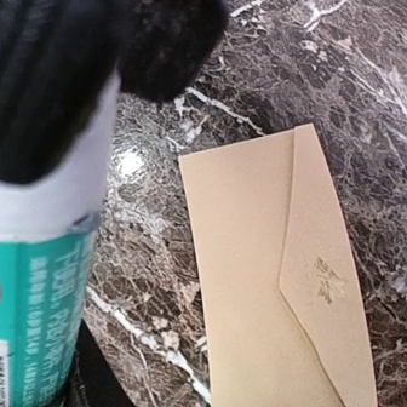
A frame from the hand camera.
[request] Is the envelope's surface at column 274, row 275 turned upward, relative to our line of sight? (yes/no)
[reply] yes
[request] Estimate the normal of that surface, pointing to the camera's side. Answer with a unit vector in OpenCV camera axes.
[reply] x=0.01, y=-0.33, z=-0.95
